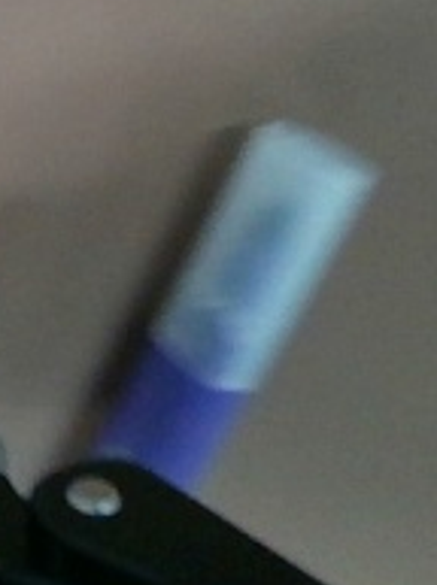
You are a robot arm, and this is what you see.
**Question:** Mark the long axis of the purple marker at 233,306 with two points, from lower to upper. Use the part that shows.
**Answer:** 142,484 and 320,135

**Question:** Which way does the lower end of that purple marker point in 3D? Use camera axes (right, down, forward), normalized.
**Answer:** (-0.45, 0.85, 0.26)

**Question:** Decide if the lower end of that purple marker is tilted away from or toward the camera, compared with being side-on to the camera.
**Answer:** away

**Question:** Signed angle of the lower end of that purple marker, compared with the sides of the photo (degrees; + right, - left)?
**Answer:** -27

